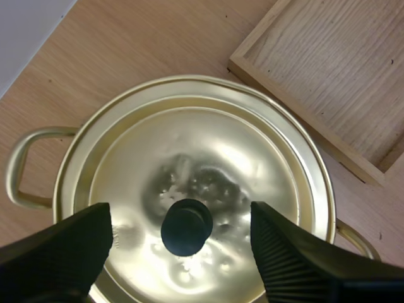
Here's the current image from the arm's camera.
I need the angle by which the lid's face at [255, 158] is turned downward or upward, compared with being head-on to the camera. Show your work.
Normal (right, down, forward): [-0.07, 0.00, -1.00]
Result: 2 degrees down
